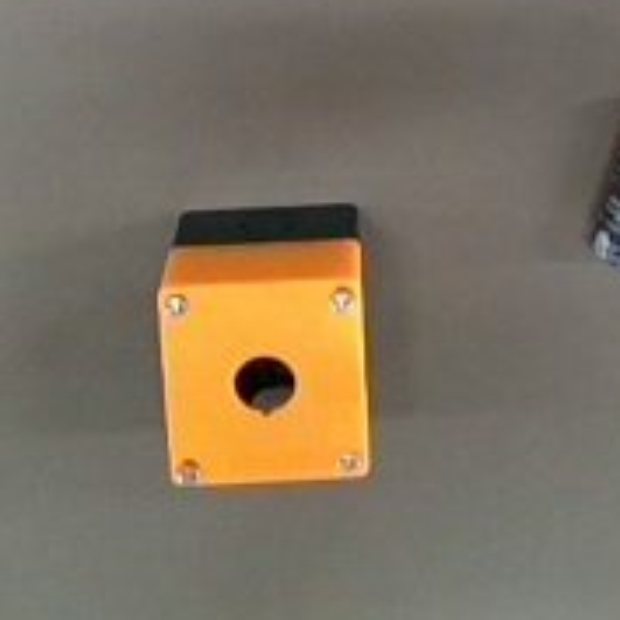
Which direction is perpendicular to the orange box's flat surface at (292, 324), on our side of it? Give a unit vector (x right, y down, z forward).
[-0.03, 0.47, -0.88]
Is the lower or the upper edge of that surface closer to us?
Upper.
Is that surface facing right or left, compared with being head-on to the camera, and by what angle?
2° left.
